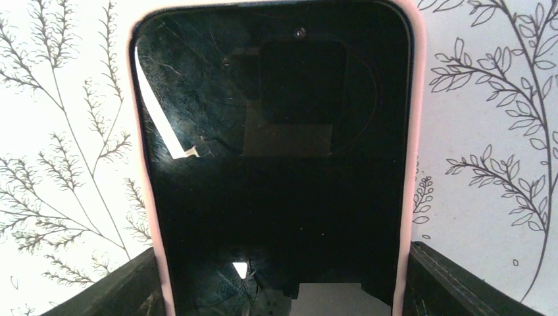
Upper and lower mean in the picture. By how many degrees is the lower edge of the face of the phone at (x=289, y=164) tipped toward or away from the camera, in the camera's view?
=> Away by 11°.
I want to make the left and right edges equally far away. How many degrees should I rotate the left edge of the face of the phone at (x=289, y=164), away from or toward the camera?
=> 0°.
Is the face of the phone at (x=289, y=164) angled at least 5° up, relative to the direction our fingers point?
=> Yes.
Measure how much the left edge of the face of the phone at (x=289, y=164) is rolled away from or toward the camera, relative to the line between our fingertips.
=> 0°.
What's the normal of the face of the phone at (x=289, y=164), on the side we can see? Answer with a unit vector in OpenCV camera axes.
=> [-0.03, 0.17, -0.98]
